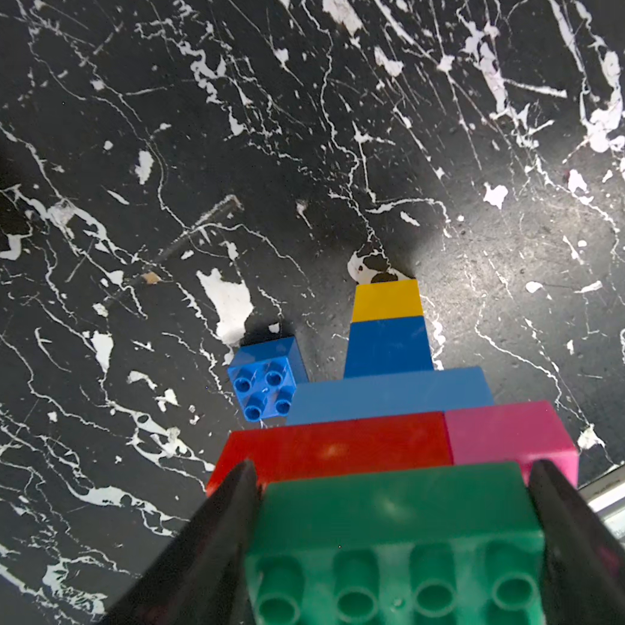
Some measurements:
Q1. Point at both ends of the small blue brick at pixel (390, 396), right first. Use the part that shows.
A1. (491, 385) and (287, 406)

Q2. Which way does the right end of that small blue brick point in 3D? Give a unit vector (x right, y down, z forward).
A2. x=0.99, y=-0.06, z=-0.12

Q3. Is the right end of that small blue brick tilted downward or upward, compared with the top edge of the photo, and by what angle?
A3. Upward by 6 deg

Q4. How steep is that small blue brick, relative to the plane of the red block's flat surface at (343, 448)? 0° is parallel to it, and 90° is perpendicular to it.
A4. 1 deg

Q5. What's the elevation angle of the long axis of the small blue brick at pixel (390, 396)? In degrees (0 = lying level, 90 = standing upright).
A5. 5 deg

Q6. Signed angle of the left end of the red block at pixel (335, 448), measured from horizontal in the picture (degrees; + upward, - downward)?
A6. -4

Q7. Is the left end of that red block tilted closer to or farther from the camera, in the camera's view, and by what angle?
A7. Farther from the camera by 8 deg

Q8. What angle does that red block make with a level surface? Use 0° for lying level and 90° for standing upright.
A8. 1 deg

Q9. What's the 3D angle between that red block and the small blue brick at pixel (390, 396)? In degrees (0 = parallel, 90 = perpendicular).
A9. 4 deg

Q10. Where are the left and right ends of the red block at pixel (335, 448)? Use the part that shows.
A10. (209, 457) and (450, 440)

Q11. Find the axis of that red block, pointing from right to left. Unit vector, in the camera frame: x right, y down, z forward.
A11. x=-0.98, y=0.04, z=0.18

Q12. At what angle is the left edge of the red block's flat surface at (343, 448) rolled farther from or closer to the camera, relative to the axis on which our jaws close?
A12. Farther from the camera by 2 deg

